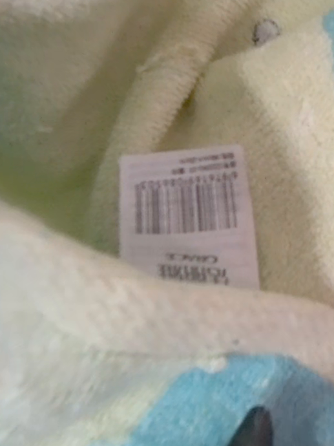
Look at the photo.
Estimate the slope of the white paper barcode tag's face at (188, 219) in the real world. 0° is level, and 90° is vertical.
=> 19 degrees
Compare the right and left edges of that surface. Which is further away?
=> the left edge
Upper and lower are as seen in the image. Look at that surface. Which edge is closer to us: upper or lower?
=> the lower edge
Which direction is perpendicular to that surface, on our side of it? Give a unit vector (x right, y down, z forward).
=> x=-0.39, y=-0.16, z=-0.91
